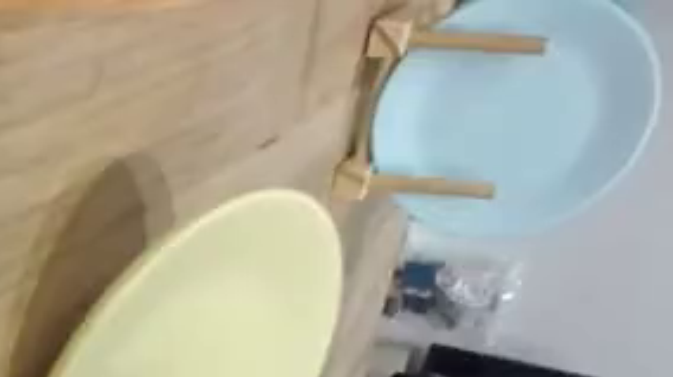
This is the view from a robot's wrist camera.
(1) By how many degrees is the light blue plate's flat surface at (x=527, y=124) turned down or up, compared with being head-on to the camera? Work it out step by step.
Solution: Normal (right, down, forward): x=-0.06, y=0.19, z=-0.98
Result: Down by 8 degrees.
